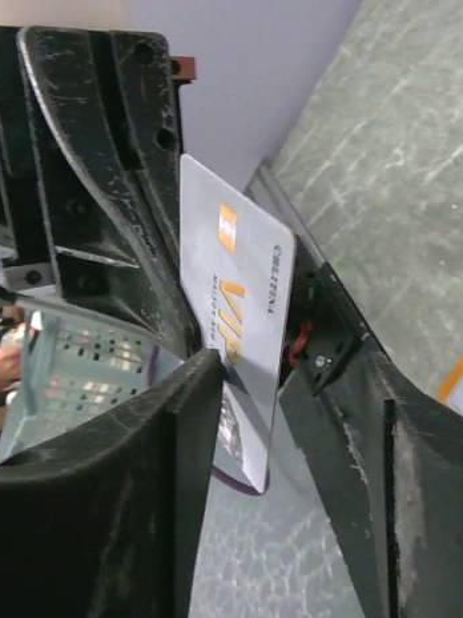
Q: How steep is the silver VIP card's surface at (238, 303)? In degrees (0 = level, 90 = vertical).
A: 32 degrees.
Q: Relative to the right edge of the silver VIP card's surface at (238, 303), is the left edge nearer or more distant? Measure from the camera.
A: More distant.
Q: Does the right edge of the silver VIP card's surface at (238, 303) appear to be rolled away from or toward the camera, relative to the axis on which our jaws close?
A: Toward the camera.
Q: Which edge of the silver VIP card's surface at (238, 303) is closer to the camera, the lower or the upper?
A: The upper edge.
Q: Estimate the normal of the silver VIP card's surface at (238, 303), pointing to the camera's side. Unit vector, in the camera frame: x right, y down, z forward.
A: (-0.86, 0.26, -0.44)
